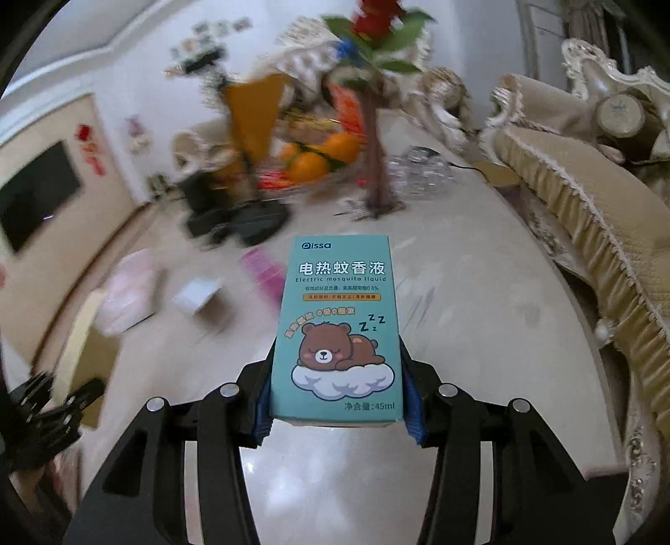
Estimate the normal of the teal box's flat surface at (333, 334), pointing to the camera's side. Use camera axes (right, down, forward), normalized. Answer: x=-0.06, y=-0.56, z=-0.82
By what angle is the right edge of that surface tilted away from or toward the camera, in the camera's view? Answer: 4 deg toward the camera.
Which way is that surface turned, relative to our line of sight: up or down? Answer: Up.
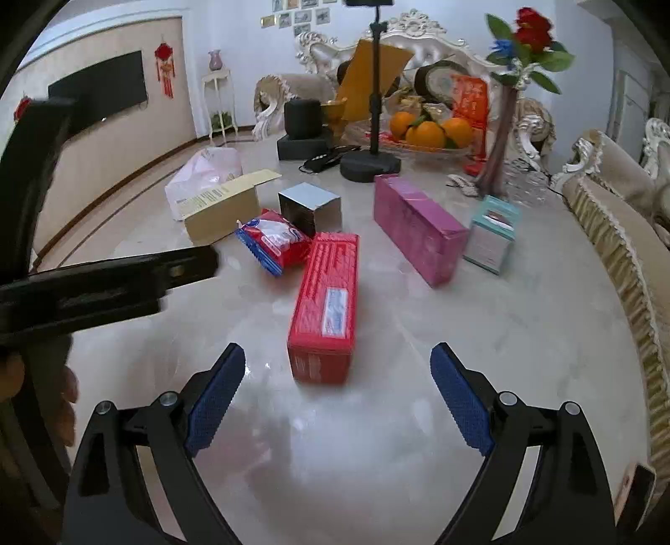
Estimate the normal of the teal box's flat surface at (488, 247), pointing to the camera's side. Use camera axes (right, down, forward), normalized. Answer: x=-0.63, y=0.53, z=-0.57
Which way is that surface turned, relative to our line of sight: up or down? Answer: Down.
